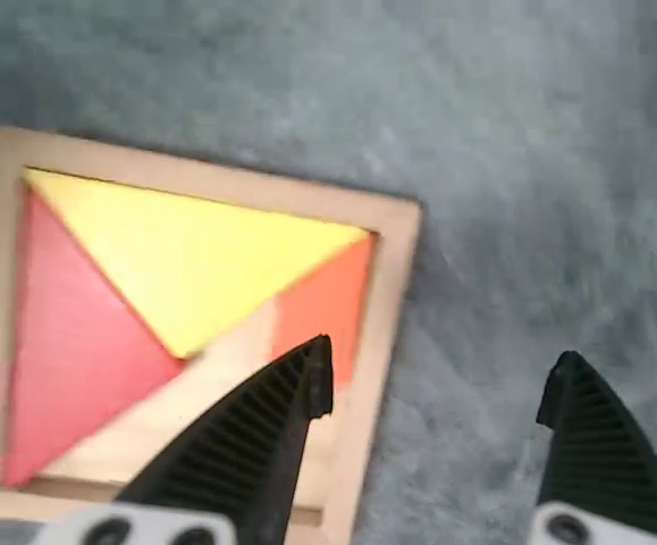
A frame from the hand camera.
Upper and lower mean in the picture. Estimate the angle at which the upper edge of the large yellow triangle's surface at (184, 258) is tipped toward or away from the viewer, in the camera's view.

Toward the viewer by 12°

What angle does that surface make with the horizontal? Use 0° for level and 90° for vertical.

1°

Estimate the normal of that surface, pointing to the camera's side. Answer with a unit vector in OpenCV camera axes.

[-0.04, 0.23, -0.97]

